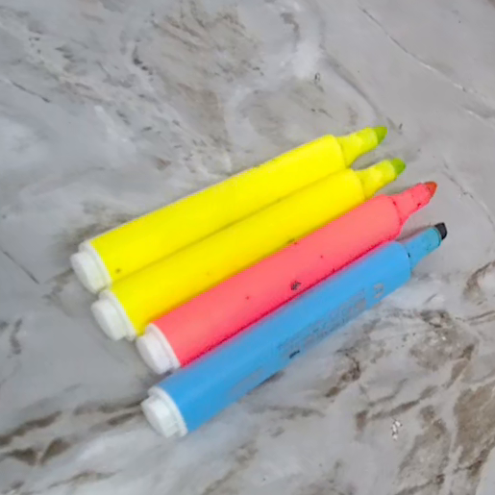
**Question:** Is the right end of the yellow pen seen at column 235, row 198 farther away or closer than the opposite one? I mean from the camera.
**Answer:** Farther away.

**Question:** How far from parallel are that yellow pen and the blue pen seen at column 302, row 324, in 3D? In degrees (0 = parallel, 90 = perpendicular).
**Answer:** 2 degrees.

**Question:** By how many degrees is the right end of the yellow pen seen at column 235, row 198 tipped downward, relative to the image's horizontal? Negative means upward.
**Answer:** -25

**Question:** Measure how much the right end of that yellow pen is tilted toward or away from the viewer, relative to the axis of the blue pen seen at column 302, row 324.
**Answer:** 1 degree toward.

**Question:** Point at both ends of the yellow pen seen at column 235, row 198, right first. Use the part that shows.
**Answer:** column 385, row 128 and column 74, row 273

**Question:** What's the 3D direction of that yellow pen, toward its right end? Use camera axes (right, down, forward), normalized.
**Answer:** x=0.81, y=-0.42, z=0.41

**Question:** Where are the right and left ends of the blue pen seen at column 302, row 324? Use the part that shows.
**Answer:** column 445, row 227 and column 151, row 426

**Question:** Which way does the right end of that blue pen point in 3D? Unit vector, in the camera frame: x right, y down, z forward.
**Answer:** x=0.79, y=-0.45, z=0.42

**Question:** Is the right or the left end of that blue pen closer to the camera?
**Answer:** Left.

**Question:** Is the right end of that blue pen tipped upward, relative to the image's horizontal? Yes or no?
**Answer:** Yes.

